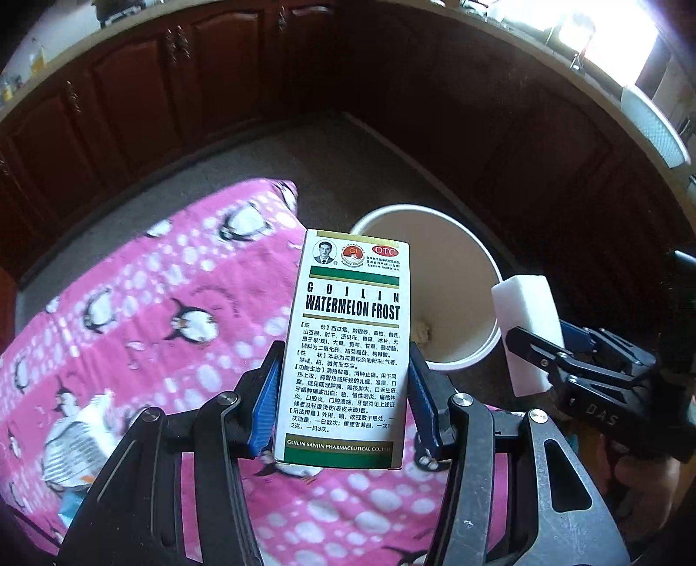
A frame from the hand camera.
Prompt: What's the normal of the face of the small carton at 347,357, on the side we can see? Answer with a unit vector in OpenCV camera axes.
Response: (0.13, -0.36, -0.92)

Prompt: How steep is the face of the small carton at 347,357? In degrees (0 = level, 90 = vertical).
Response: 7 deg

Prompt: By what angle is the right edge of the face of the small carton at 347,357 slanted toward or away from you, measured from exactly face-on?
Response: 7 deg away

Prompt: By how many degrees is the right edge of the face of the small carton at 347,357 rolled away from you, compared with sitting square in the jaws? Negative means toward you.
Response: 6

